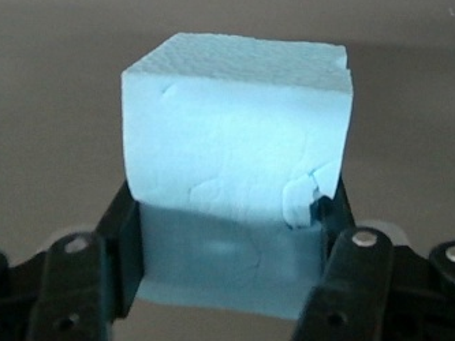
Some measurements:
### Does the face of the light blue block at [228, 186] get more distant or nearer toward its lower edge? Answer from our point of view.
More distant

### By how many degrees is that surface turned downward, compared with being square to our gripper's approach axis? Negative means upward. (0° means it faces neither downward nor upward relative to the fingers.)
5

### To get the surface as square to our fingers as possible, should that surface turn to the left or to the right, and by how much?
Turn it 2° right

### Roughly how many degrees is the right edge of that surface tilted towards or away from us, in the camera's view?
6° towards

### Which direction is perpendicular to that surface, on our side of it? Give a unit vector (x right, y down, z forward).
(-0.10, 0.44, -0.89)

